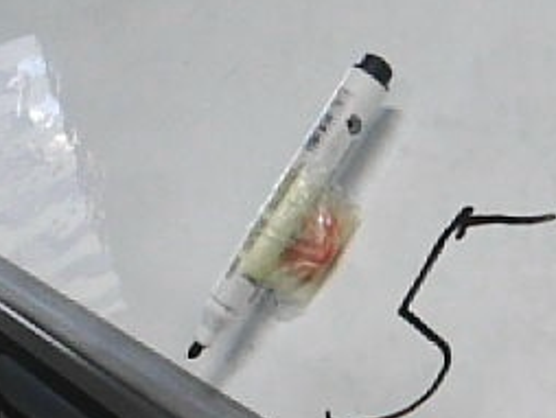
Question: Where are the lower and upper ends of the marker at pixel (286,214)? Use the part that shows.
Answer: (194,361) and (382,59)

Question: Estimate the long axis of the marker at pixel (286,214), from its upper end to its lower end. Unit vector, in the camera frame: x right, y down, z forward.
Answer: (-0.54, 0.84, 0.00)

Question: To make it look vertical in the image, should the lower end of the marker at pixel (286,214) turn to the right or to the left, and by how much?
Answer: turn it right by 32 deg

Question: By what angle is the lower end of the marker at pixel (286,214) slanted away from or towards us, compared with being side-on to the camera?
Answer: 0 deg

